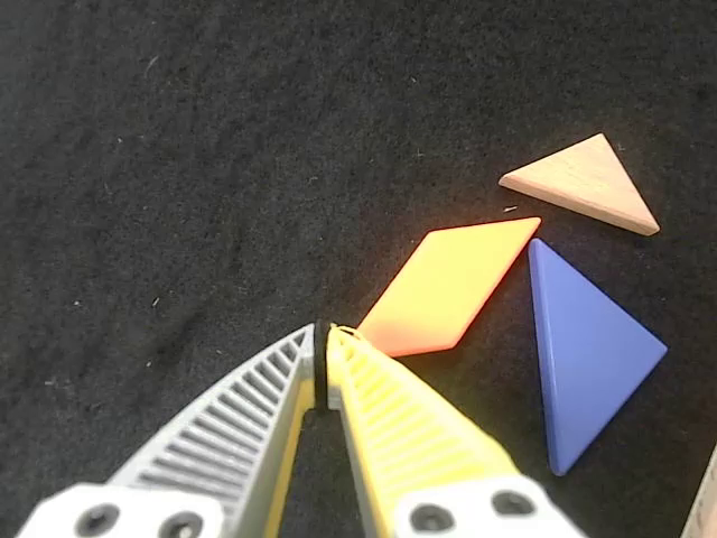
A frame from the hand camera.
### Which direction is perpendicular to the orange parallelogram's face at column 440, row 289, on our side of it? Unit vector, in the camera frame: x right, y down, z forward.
x=0.00, y=-0.22, z=-0.98

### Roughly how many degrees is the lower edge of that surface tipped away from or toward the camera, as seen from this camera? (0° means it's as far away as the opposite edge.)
Toward the camera by 10 degrees

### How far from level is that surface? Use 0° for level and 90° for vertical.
1 degree

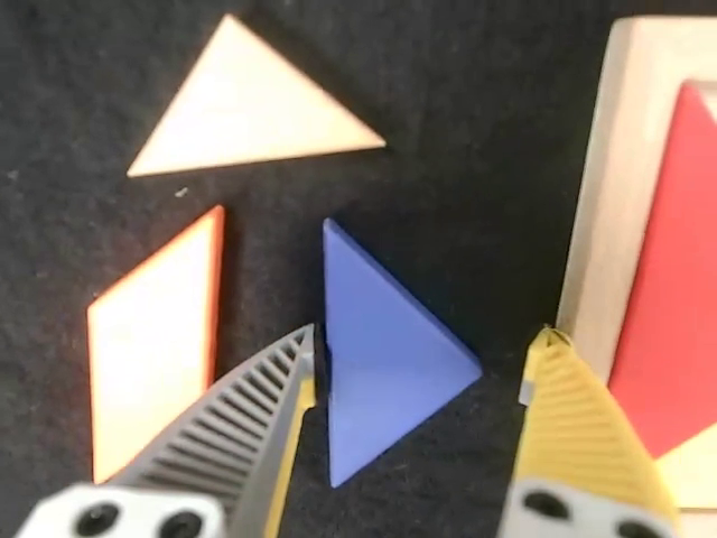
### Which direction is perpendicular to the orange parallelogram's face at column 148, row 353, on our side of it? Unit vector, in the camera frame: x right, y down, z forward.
x=0.02, y=0.38, z=-0.93

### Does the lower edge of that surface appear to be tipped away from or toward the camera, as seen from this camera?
Away from the camera

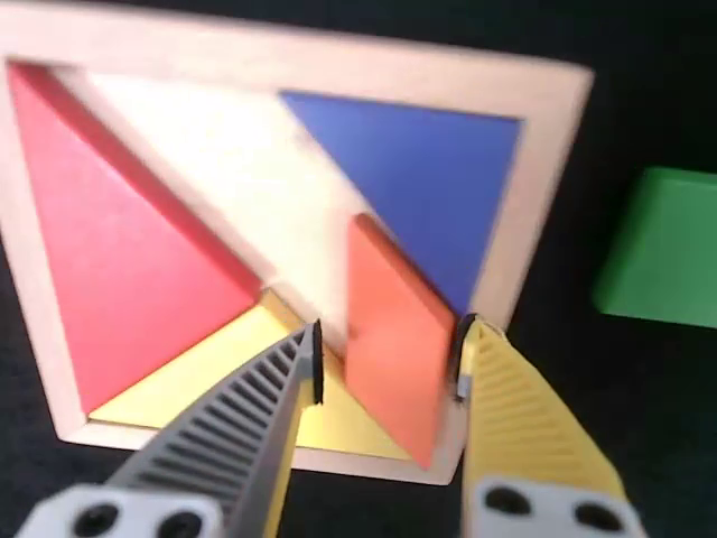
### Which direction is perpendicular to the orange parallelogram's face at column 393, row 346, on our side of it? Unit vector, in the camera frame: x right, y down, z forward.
x=-0.31, y=0.50, z=-0.81

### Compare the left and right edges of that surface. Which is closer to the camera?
The right edge

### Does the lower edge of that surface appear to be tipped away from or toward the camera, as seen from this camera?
Away from the camera

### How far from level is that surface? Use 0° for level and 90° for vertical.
16 degrees

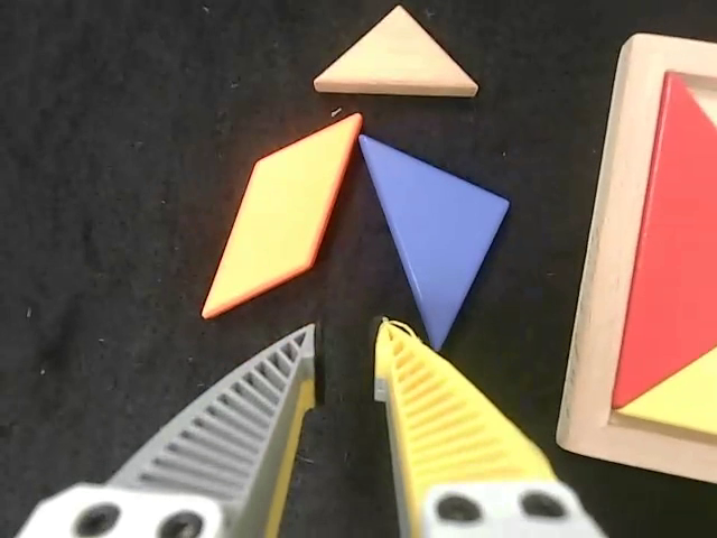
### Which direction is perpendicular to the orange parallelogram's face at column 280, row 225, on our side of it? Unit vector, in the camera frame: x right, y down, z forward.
x=-0.04, y=-0.07, z=-1.00

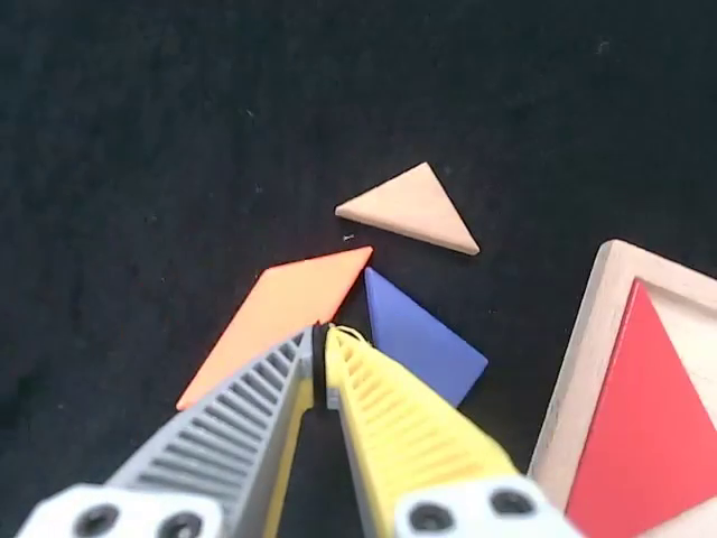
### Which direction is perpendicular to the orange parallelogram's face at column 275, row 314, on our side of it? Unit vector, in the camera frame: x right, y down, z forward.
x=0.11, y=-0.19, z=-0.98

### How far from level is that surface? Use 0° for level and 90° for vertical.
1 degree

